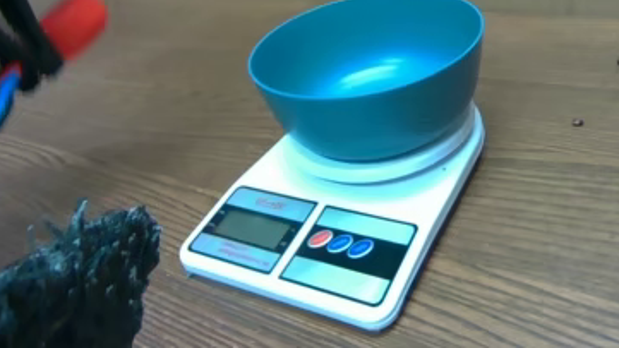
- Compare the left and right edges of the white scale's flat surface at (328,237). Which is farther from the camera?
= Left.
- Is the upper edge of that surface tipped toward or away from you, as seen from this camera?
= Away.
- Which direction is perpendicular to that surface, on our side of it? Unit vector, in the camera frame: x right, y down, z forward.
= [-0.29, -0.71, -0.64]
